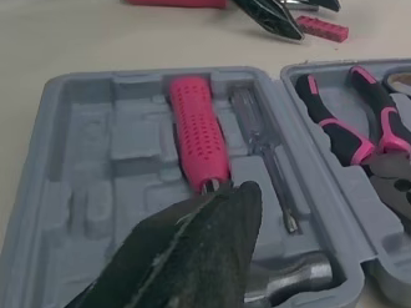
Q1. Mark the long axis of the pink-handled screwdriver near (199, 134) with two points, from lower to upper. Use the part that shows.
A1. (209, 191) and (188, 76)

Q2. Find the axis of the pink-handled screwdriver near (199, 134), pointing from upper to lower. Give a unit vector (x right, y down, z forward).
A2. (0.10, 0.57, -0.81)

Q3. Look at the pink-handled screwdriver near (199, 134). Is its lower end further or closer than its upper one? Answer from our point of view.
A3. closer

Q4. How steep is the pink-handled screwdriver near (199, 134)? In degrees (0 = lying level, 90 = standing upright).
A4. 3°

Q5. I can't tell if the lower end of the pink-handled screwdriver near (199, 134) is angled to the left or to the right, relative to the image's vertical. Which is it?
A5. to the right

